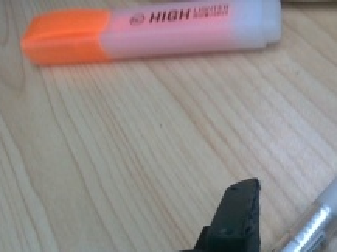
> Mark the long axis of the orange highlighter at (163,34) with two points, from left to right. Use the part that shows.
(19,42) and (281,28)
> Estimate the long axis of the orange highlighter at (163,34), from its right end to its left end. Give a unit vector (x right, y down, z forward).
[-0.90, 0.04, 0.43]
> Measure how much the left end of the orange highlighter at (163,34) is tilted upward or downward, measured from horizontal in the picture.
3 deg downward
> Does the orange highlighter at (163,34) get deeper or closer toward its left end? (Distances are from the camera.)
deeper
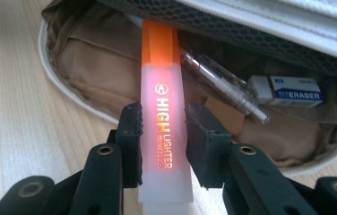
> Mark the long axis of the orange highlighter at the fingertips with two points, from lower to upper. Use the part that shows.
(169,214) and (158,19)
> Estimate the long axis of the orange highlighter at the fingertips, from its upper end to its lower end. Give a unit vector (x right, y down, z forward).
[0.06, 0.91, -0.41]
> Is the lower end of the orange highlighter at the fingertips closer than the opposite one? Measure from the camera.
yes
